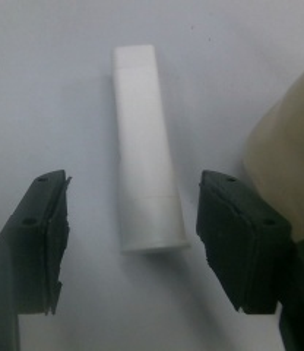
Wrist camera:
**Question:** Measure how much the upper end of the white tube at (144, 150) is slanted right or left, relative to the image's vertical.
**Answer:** Left by 5°

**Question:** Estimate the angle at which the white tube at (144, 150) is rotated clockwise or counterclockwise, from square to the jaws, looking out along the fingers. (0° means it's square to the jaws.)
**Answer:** Counterclockwise by 4°

